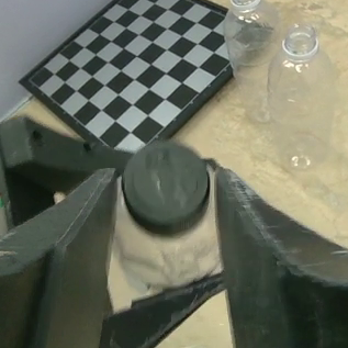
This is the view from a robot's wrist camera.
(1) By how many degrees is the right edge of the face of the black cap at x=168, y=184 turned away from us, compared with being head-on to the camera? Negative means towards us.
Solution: -9
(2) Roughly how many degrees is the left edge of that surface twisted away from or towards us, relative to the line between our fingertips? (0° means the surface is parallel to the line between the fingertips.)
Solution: 9° away
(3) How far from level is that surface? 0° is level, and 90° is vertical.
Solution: 14°
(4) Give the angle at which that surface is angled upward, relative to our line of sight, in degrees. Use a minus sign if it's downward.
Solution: 16
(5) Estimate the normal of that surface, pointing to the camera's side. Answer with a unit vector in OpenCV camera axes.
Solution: [-0.14, -0.29, -0.95]
